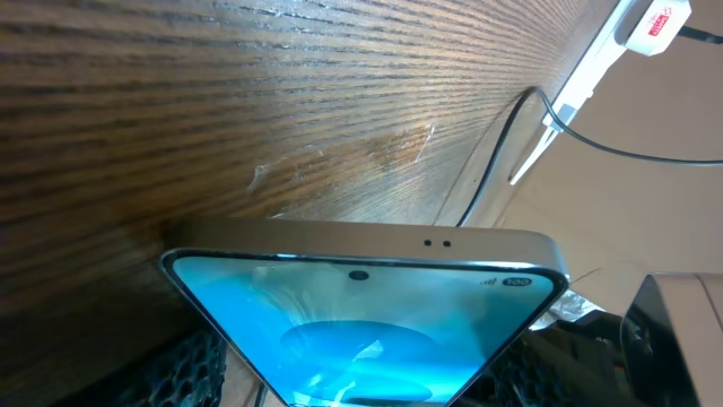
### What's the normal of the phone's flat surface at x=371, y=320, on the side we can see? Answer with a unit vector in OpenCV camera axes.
[-0.05, 0.76, -0.65]

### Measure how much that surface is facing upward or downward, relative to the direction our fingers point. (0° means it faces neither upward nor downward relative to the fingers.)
Down by 24 degrees.

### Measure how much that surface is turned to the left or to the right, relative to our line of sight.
Left by 5 degrees.

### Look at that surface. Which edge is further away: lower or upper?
Lower.

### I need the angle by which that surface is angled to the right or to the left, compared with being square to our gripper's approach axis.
Left by 2 degrees.

